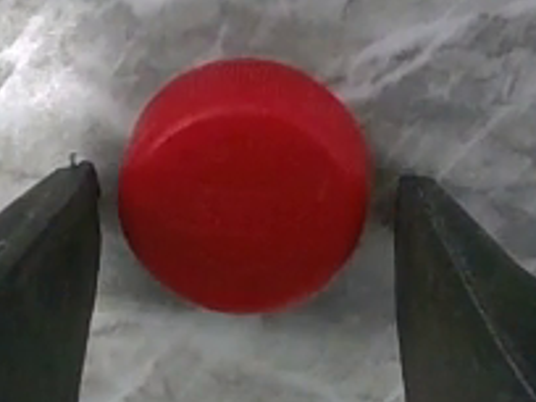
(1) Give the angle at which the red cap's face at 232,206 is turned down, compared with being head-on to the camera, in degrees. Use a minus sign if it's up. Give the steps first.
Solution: Normal (right, down, forward): x=-0.01, y=0.46, z=-0.89
Result: 28
